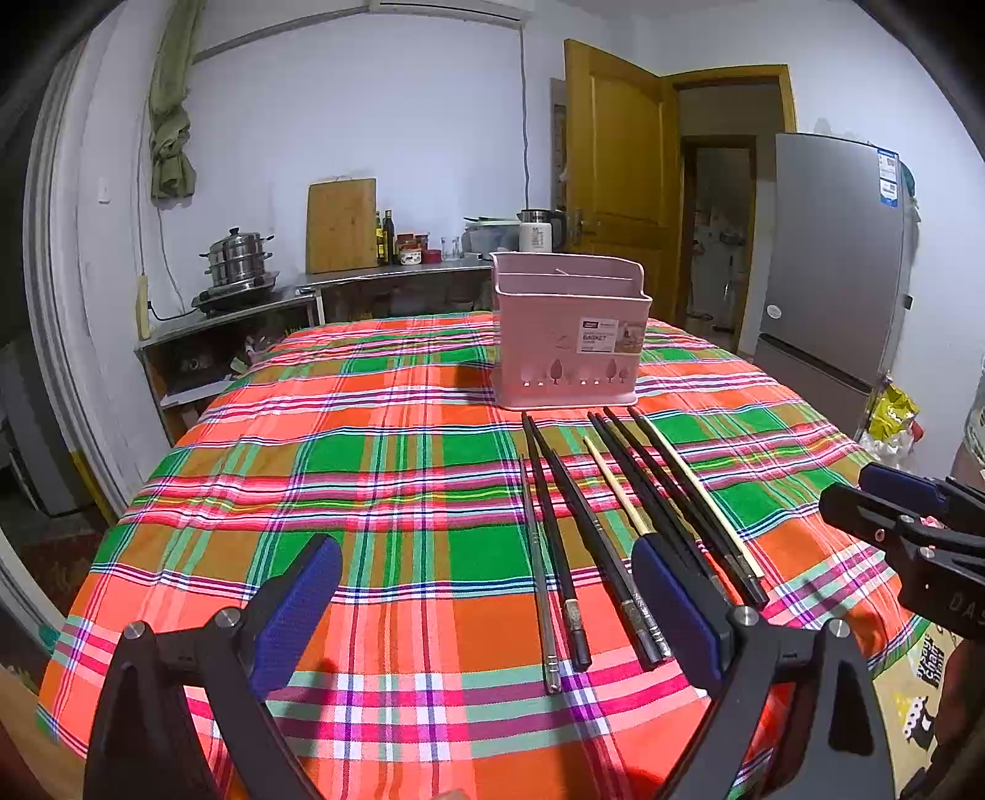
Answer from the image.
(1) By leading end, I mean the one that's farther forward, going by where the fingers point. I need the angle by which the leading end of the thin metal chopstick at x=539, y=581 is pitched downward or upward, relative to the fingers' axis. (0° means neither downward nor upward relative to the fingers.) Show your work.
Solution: Ends: upper x=522, y=468; lower x=554, y=693
Axis, lower to upper (right, down, forward): [-0.03, -0.43, 0.90]
Fingers: [-0.02, -0.19, 0.98]
Result: 15 degrees up
